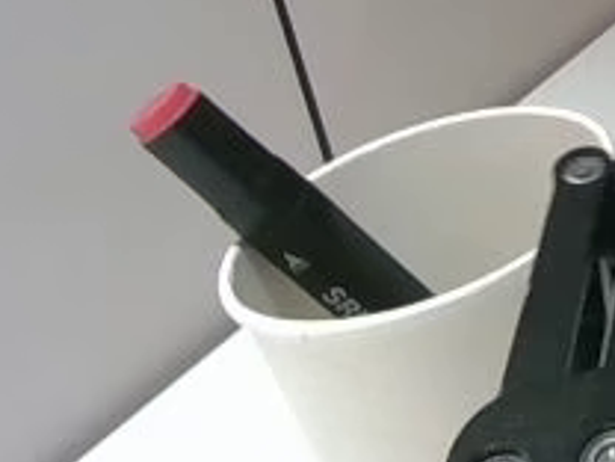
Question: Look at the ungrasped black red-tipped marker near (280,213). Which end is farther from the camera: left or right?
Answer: right

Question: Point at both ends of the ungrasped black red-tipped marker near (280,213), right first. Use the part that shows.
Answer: (407,322) and (150,101)

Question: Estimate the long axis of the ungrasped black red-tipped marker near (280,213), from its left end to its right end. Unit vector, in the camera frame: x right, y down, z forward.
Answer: (0.71, 0.65, 0.28)

